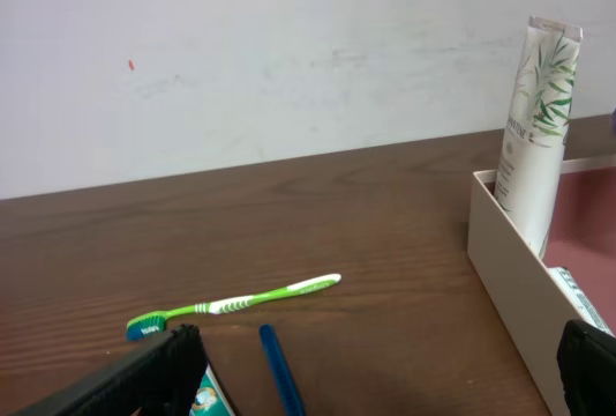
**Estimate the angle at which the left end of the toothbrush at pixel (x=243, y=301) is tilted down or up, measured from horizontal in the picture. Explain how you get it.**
Ends: left (x=124, y=326); right (x=341, y=279)
Result: 12 degrees down.

